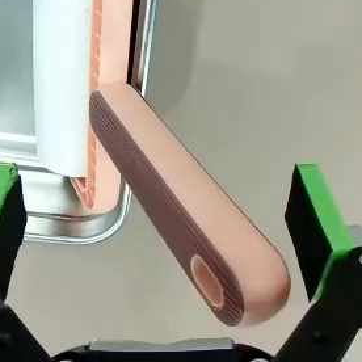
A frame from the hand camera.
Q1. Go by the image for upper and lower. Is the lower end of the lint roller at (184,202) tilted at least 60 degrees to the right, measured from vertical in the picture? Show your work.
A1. Ends: lower (269,318); upper (103,84)
Result: Nope.

